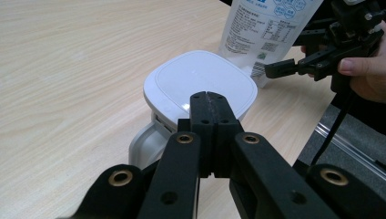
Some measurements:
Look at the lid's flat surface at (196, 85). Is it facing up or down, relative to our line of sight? up
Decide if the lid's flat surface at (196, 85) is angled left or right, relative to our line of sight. right
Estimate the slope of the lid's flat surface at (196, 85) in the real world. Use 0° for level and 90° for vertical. 1°
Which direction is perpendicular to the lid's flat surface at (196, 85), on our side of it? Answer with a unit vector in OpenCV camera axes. (0.17, -0.62, -0.77)
